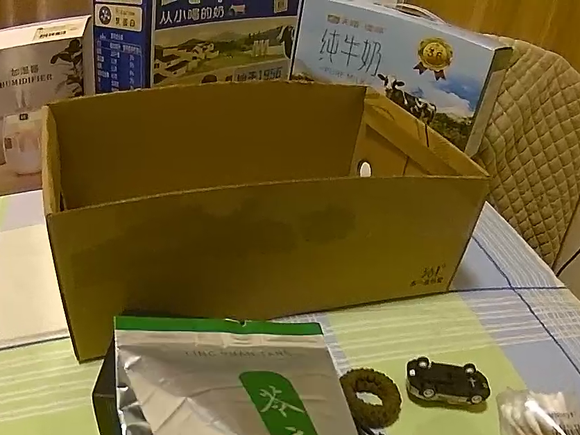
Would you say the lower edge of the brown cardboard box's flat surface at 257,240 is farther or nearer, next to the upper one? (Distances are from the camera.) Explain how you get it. Normal (right, down, forward): [0.38, 0.54, -0.75]
Result: farther
